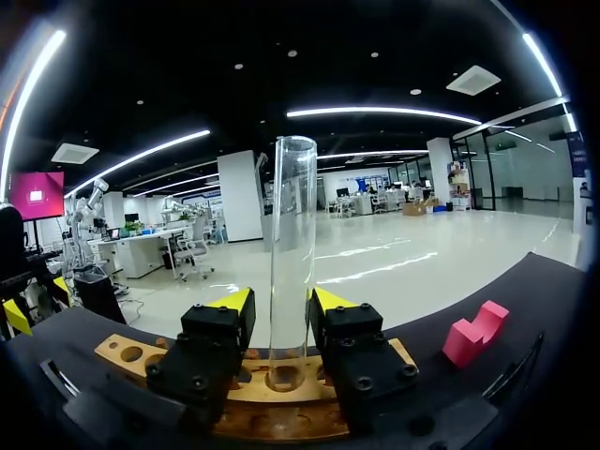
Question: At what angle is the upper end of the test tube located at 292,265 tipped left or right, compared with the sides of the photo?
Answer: Right by 2°

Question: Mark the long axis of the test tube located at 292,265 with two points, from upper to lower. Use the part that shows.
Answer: 296,136 and 285,391

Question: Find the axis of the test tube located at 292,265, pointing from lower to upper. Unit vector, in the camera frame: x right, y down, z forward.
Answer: x=0.04, y=-1.00, z=0.02

